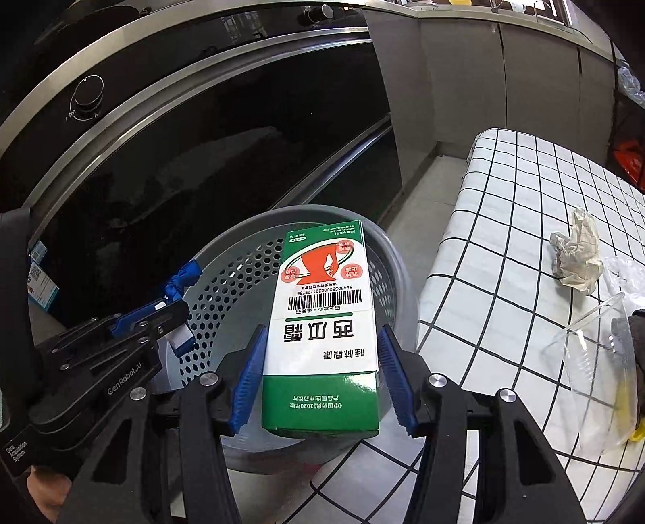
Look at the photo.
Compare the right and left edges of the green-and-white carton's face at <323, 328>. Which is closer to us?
the right edge
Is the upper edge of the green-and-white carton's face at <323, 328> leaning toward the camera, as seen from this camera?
no
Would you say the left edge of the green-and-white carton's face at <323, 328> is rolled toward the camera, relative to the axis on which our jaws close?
no
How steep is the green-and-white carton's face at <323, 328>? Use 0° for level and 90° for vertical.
4 deg
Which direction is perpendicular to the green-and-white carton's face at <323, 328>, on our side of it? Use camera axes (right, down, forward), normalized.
x=-0.20, y=-0.64, z=-0.74
